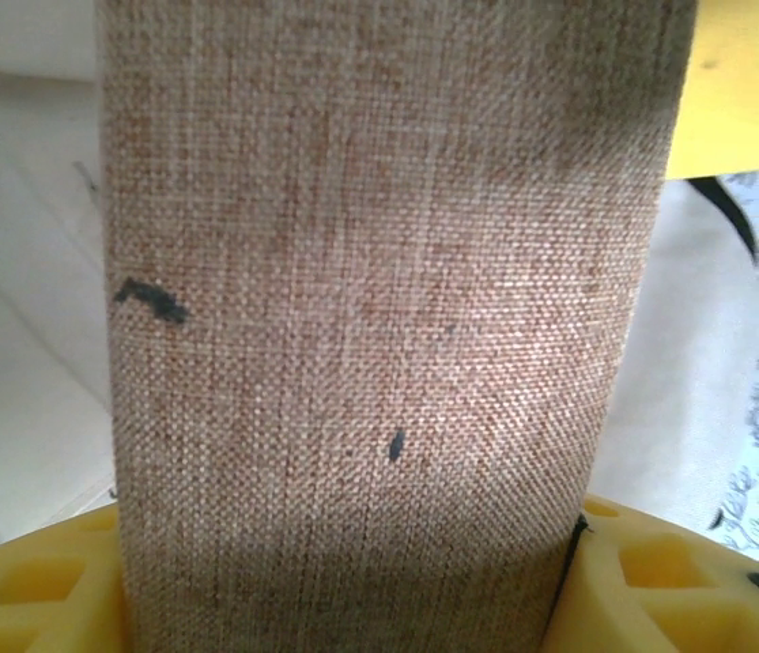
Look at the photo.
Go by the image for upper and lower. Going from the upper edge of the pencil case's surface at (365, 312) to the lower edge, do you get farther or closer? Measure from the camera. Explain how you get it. Normal (right, down, forward): x=0.20, y=0.23, z=-0.95
Result: Farther
